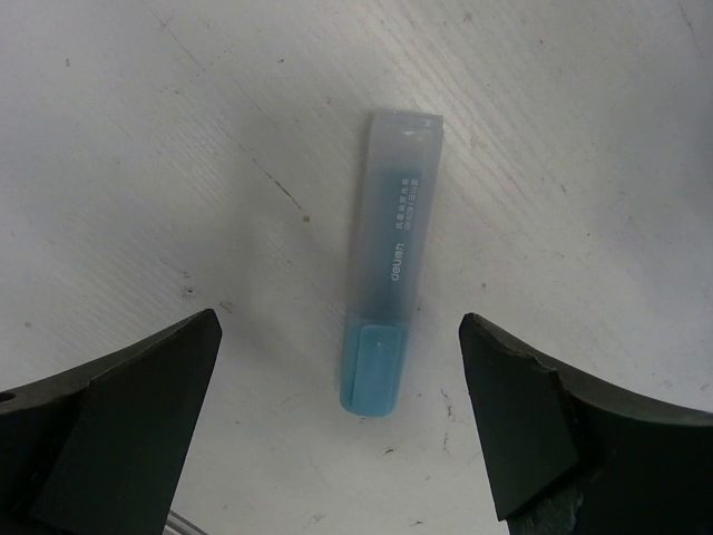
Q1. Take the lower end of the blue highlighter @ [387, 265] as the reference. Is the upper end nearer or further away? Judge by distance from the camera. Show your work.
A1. Ends: upper [409, 112]; lower [365, 415]
Axis, lower to upper (right, down, forward): (0.12, -0.95, -0.28)
Result: Nearer

